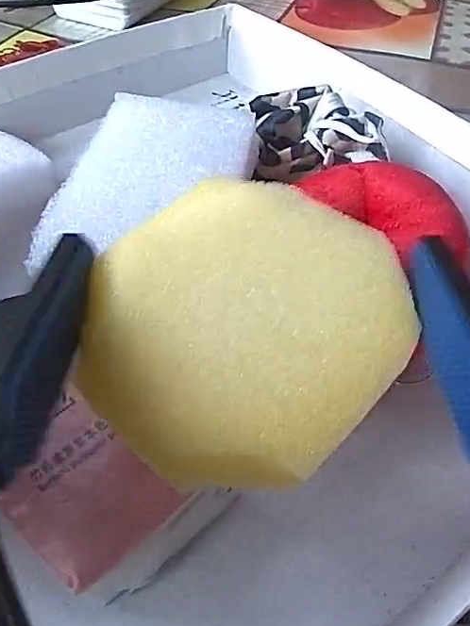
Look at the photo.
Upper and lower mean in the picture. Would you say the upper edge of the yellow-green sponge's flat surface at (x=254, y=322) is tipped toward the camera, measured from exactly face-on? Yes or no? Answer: no
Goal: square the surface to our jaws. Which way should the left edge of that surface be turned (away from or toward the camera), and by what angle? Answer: turn it away from the camera by 2°
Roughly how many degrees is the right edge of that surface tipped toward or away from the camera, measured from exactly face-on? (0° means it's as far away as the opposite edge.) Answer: away from the camera by 3°
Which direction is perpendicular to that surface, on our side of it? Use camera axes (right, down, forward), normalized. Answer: x=0.02, y=-0.31, z=-0.95
